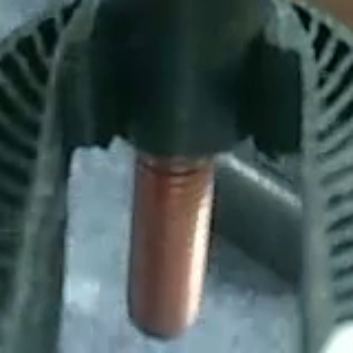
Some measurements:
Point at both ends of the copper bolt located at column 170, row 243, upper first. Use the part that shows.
column 175, row 155 and column 165, row 336

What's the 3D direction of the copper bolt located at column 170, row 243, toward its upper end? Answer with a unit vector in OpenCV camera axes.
(0.04, -0.76, -0.65)

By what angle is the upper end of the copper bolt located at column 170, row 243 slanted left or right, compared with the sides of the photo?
3° right

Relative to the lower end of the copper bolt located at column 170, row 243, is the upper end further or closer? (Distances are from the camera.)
closer

